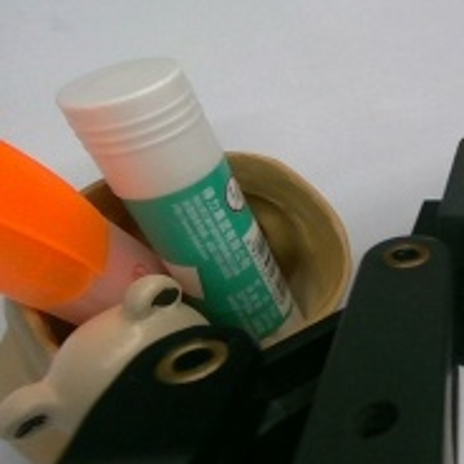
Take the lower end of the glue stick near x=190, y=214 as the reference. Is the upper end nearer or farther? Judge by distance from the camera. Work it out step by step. Ends: upper x=102, y=68; lower x=270, y=345
Axis, lower to upper (right, down, forward): x=-0.40, y=-0.77, z=-0.50
Result: Nearer.
